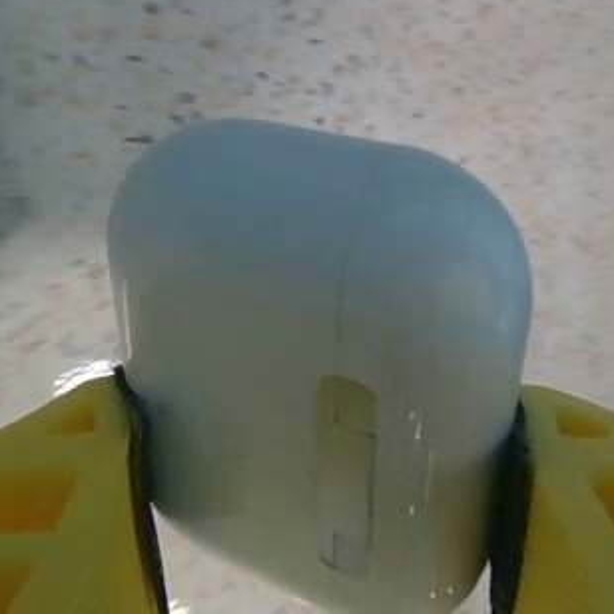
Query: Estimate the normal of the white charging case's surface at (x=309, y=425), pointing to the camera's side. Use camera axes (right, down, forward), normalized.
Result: [-0.31, 0.51, -0.80]
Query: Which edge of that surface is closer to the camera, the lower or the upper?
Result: upper
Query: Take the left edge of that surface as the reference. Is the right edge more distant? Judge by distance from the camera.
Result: no
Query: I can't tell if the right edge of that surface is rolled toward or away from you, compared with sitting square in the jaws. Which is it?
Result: toward
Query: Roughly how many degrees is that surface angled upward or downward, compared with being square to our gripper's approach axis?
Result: up by 6°
